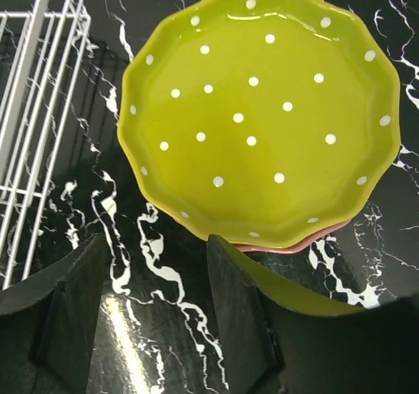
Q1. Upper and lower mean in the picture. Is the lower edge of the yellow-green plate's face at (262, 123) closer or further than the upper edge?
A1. Closer

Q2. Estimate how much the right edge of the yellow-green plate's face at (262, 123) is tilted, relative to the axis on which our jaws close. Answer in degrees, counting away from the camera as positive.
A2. -8

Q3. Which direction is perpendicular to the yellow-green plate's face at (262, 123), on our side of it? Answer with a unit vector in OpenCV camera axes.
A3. (0.00, -0.15, -0.99)

